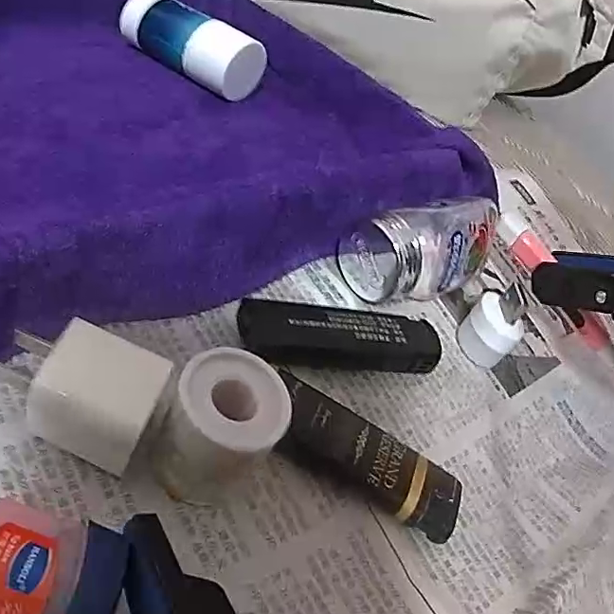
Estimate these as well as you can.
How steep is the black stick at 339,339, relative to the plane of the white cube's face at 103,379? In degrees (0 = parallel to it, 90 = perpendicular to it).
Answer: 2°
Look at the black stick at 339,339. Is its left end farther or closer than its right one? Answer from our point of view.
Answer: closer
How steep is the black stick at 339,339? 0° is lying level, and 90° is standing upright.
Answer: 1°
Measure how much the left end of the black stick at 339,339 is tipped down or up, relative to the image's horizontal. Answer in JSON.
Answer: {"direction": "up", "degrees": 6}
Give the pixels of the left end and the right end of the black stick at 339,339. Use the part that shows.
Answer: 235,329 and 441,350
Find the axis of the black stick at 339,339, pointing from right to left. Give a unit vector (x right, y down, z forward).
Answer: [-0.87, -0.09, -0.48]
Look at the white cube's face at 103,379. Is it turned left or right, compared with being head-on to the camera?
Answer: right
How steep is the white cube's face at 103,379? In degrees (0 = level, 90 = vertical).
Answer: 4°
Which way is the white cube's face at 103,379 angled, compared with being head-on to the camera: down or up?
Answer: up
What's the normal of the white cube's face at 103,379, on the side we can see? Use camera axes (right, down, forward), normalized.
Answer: [0.39, -0.63, -0.67]
